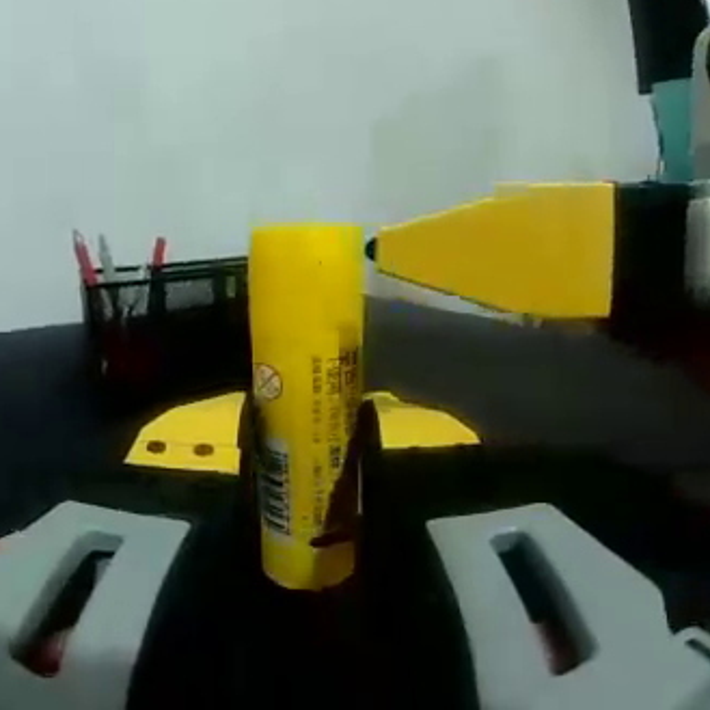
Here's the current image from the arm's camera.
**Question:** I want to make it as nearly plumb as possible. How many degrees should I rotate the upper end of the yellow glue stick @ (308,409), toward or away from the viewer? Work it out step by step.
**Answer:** Ends: upper (312,225); lower (302,590)
Axis, lower to upper (right, down, forward): x=0.03, y=-0.97, z=-0.25
Up: x=-0.01, y=-0.93, z=-0.36
Result: turn it 7 deg toward the viewer

